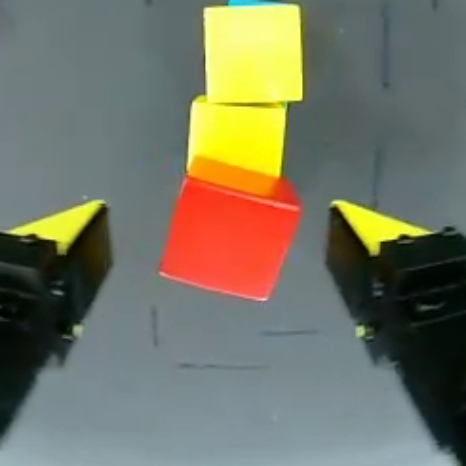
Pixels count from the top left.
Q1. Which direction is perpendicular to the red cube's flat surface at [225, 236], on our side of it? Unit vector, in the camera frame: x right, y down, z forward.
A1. (-0.01, 0.47, -0.88)

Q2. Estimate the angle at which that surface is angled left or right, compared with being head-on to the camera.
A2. 2 deg left.

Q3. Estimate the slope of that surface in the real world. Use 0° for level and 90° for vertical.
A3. 4 deg.

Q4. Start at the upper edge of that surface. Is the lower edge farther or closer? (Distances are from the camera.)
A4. Farther.

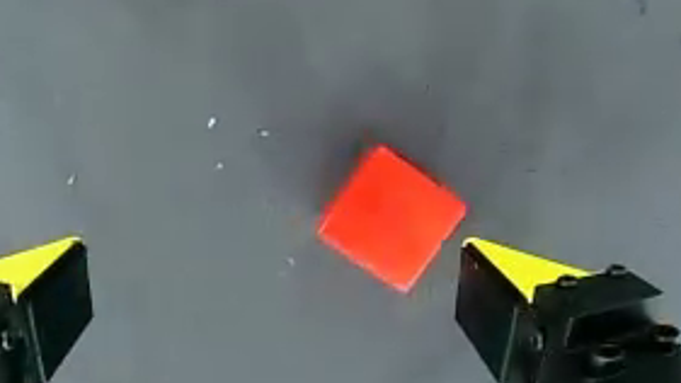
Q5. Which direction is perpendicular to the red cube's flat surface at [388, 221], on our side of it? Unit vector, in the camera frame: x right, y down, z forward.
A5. (0.02, 0.10, -0.99)

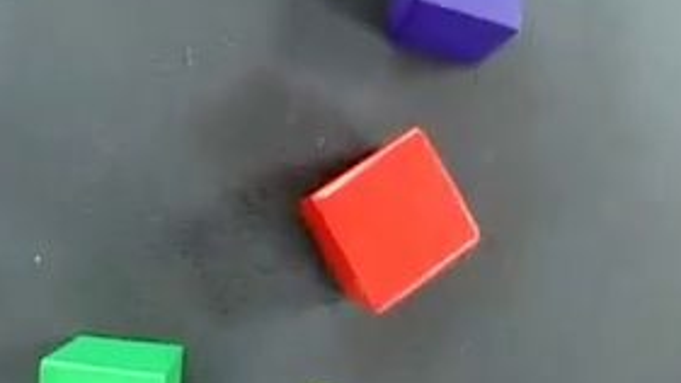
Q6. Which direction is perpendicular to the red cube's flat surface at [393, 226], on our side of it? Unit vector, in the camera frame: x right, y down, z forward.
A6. (0.18, -0.09, -0.98)

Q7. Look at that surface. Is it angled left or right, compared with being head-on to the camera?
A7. Right.

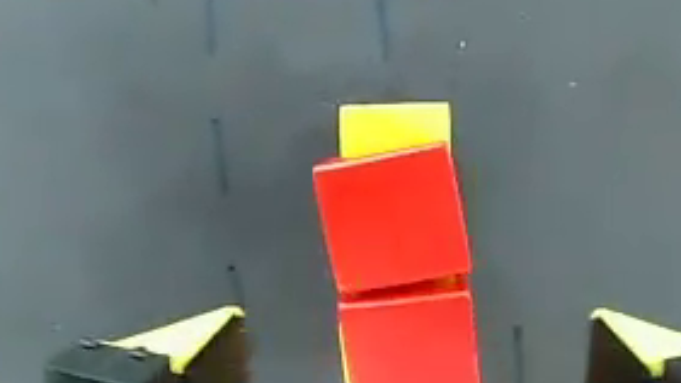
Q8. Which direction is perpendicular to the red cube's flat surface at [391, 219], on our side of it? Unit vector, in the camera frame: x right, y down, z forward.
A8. (-0.10, 0.10, -0.99)

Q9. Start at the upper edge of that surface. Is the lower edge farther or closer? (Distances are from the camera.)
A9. Farther.

